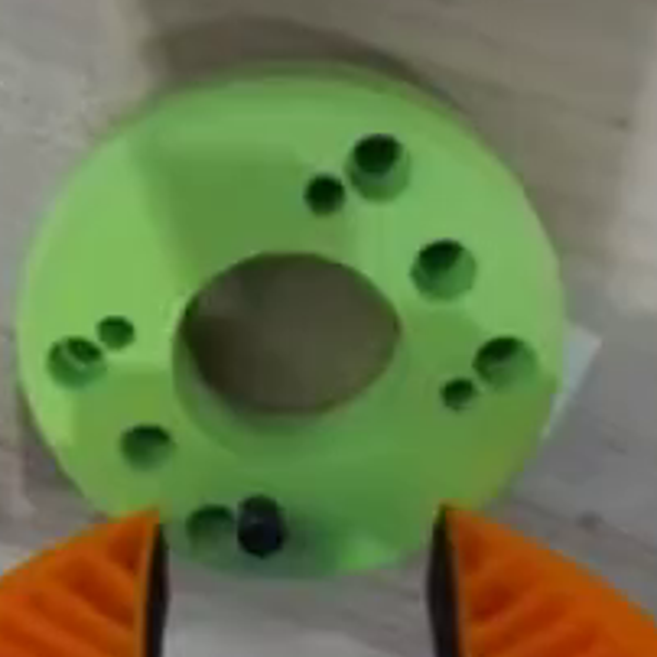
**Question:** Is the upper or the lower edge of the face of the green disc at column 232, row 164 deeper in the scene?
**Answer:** the lower edge

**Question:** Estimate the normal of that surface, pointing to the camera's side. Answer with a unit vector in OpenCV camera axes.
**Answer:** x=0.03, y=0.39, z=-0.92

